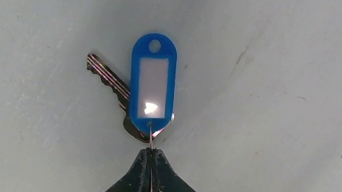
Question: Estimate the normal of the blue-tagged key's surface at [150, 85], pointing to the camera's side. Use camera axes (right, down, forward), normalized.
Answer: x=0.20, y=0.17, z=-0.96

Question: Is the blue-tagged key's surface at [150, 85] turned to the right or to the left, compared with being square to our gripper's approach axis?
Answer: right

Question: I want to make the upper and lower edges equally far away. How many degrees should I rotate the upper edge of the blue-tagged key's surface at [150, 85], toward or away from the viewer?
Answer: turn it 8 deg away from the viewer

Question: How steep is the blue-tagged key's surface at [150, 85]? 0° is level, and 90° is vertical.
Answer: 5 deg

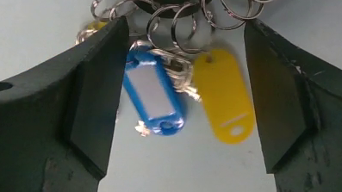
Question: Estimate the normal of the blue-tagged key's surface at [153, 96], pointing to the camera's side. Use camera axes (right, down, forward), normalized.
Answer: x=-0.05, y=0.52, z=-0.85

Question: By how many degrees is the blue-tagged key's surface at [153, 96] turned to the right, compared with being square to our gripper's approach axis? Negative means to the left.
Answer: 0

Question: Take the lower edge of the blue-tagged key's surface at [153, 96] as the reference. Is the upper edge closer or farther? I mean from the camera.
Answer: closer

